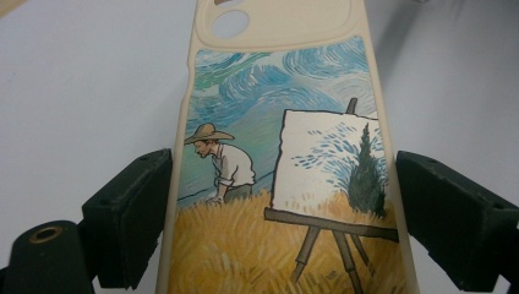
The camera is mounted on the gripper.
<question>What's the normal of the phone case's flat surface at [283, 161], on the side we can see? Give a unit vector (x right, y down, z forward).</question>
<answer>[-0.08, -0.38, -0.92]</answer>
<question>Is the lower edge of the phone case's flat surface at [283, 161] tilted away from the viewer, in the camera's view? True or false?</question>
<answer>False.</answer>
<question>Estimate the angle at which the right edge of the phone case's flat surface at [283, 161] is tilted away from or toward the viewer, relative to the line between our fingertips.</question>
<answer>Toward by 4 degrees.</answer>
